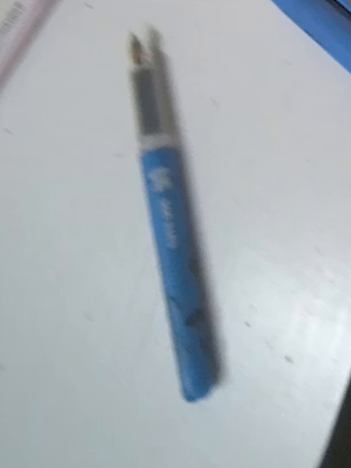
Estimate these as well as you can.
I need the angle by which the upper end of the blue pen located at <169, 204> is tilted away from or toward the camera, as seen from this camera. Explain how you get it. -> Ends: upper <140, 34>; lower <202, 397>
Axis, lower to upper (right, down, forward): (-0.24, -0.96, 0.14)
Result: 11 deg away from the camera.
